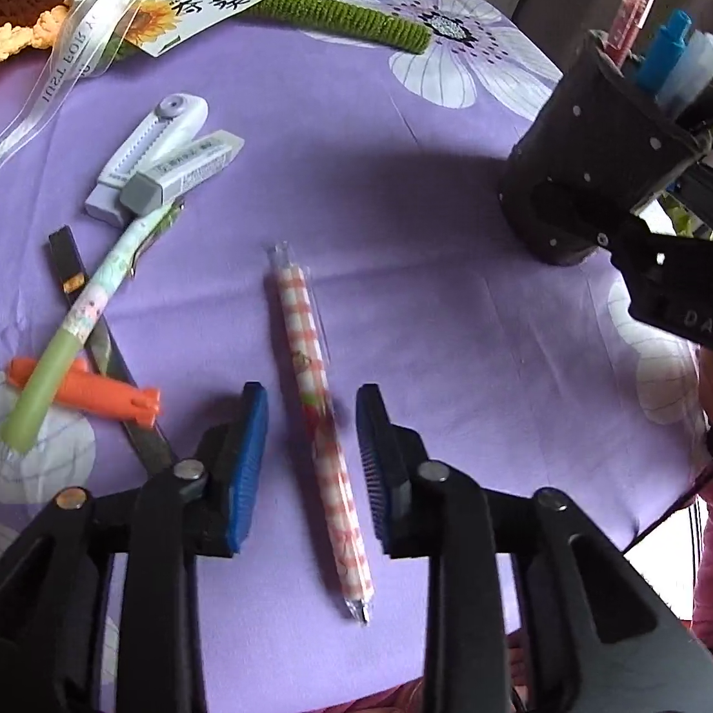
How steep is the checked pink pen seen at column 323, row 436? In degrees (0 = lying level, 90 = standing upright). 0°
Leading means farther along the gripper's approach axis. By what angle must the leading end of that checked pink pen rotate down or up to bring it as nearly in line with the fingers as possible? Turn it 51° down
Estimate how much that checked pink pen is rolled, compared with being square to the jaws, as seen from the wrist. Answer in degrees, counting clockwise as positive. -15
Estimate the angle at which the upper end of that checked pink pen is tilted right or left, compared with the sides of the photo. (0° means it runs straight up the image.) 12° left
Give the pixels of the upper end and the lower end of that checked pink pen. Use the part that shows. column 285, row 243 and column 365, row 624
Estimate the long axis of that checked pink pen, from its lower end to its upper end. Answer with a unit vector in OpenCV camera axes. [-0.23, -0.95, 0.23]
